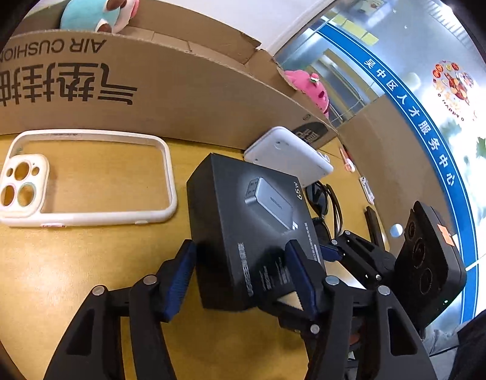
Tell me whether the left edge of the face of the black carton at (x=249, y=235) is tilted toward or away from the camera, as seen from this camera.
Toward.
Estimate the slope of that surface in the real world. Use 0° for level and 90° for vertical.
5°.
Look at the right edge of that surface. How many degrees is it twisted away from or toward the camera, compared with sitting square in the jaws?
31° away.
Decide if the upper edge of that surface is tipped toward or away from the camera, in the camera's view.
Away.
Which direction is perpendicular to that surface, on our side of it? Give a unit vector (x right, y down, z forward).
(0.54, -0.43, -0.72)
